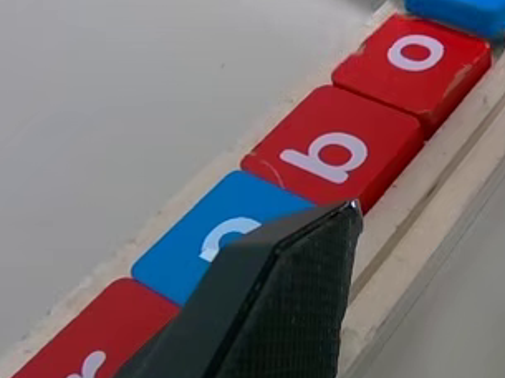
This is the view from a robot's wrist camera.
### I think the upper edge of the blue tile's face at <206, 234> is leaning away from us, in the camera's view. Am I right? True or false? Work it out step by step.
Normal (right, down, forward): (-0.29, -0.63, -0.72)
Result: True.

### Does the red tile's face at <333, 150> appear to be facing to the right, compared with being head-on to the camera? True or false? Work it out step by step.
Normal (right, down, forward): (-0.26, -0.63, -0.73)
Result: False.

